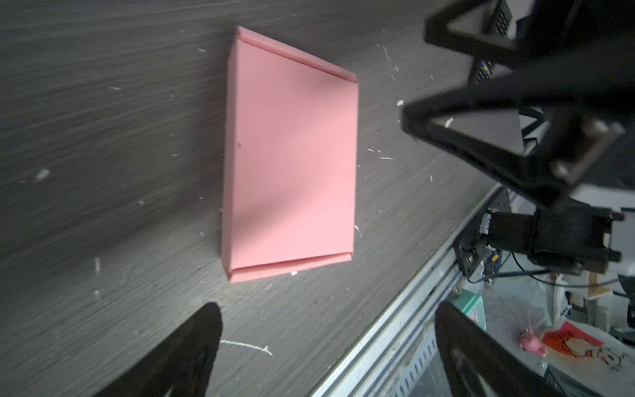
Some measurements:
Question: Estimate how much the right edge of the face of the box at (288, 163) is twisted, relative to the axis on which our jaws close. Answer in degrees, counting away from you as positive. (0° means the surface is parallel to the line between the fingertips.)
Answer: 31

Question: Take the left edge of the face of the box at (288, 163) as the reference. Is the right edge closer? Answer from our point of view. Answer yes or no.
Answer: No.

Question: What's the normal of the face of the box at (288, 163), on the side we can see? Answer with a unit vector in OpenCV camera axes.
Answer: x=0.49, y=0.05, z=-0.87

